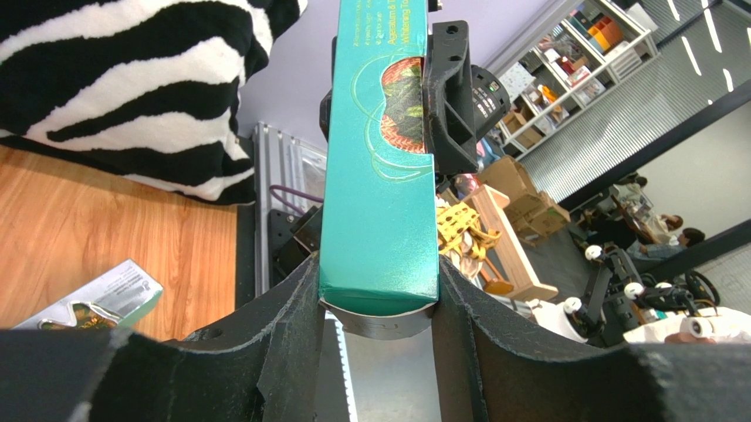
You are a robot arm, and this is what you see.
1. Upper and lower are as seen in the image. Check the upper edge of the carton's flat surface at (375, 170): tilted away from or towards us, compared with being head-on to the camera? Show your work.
Normal (right, down, forward): (-0.08, -0.43, -0.90)
Result: Away from us.
